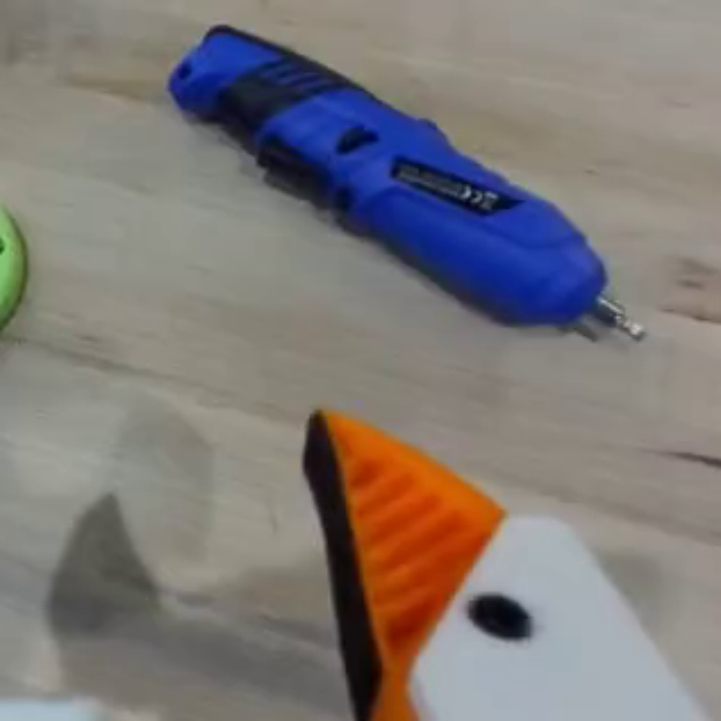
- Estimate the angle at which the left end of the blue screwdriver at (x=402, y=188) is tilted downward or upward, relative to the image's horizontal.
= up by 34°
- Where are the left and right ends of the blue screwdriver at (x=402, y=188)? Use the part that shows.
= (x=189, y=46) and (x=636, y=344)
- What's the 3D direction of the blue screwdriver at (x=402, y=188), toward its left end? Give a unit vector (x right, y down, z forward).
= (-0.79, -0.61, 0.02)
